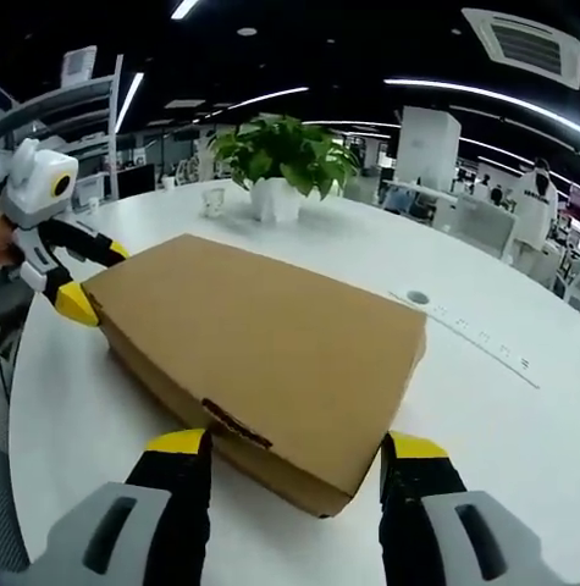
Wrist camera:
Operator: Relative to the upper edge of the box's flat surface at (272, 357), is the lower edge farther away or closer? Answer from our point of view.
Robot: Closer
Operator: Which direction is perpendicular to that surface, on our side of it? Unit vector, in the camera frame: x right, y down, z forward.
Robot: [0.03, -0.84, -0.54]
